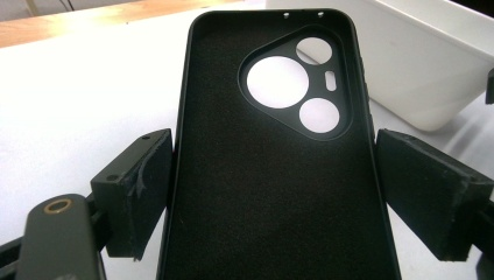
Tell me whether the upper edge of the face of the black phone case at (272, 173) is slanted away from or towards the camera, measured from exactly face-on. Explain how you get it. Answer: Normal (right, down, forward): x=-0.02, y=-0.36, z=-0.93
Result: Away from the camera
